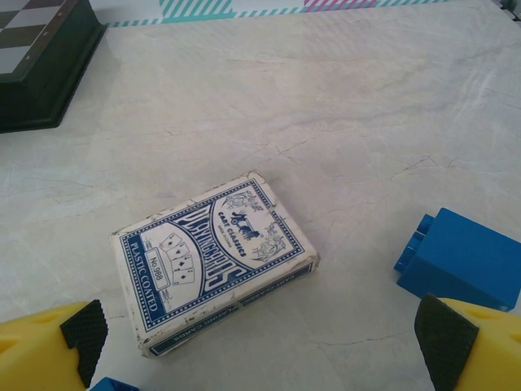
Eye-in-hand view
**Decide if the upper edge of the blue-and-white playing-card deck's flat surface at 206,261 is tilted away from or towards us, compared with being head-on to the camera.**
Away from us.

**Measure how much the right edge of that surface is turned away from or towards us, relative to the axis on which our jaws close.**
Towards us by 3°.

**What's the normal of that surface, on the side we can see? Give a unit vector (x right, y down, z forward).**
(-0.06, -0.62, -0.78)

